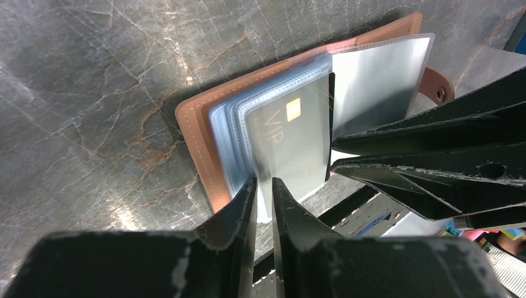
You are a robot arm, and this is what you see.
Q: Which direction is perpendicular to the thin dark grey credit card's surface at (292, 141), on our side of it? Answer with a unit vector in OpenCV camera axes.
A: x=0.55, y=0.49, z=-0.68
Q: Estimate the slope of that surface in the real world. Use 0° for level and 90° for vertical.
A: 1°
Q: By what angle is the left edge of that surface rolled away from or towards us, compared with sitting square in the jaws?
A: towards us by 34°
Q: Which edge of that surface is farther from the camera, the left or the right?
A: the right edge
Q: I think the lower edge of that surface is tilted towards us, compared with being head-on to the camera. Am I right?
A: no
